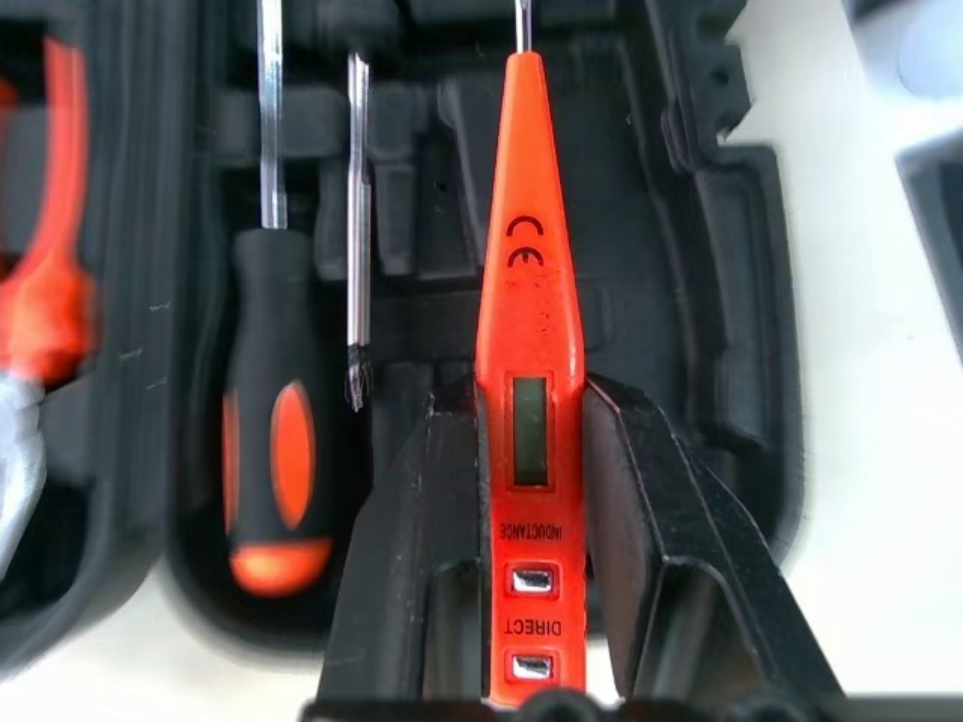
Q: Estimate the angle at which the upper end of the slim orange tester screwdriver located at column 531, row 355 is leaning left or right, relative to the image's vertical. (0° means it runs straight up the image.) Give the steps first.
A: Ends: upper column 524, row 0; lower column 536, row 705
Result: Left by 1°.
